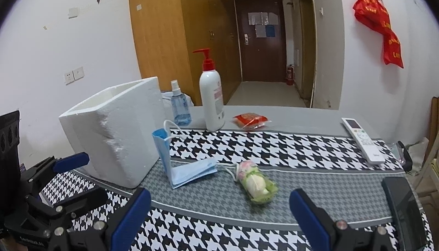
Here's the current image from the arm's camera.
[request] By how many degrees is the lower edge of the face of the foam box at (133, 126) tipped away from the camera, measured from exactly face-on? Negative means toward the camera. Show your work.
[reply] Normal (right, down, forward): [0.97, 0.01, -0.25]
Result: 0
